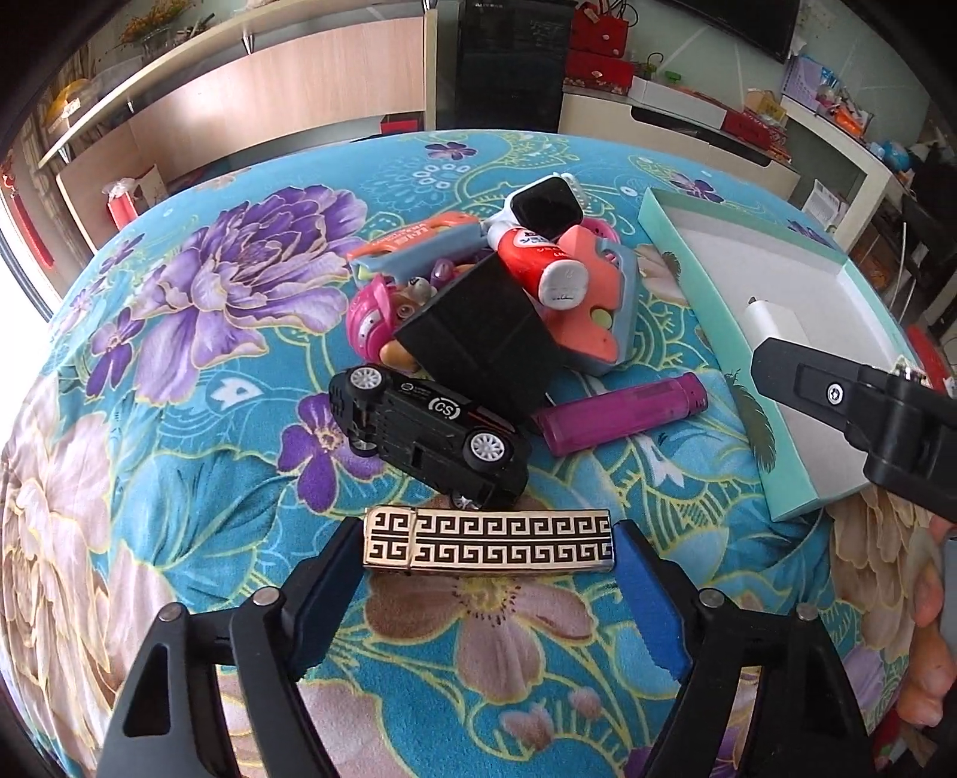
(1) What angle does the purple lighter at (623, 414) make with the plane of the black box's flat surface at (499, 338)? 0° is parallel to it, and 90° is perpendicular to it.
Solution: 30°
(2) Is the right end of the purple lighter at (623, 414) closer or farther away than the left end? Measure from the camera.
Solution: Farther away
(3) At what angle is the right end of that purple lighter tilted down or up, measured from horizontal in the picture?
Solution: Up by 16°
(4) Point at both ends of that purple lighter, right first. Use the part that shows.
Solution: (705, 390) and (539, 437)
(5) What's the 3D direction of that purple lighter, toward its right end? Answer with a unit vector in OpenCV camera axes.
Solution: x=0.96, y=-0.22, z=0.17
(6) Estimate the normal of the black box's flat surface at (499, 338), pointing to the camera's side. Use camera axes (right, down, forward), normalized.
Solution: x=0.64, y=-0.12, z=-0.76
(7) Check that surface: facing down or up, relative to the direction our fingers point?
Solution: Up
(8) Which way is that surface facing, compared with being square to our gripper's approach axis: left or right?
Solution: Right
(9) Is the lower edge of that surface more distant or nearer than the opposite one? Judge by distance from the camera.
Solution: Nearer
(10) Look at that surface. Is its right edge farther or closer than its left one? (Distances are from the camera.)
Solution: Farther
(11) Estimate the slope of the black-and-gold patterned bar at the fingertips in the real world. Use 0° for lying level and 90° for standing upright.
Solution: 0°
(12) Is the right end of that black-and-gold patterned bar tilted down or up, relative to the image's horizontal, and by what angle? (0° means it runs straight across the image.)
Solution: 0°
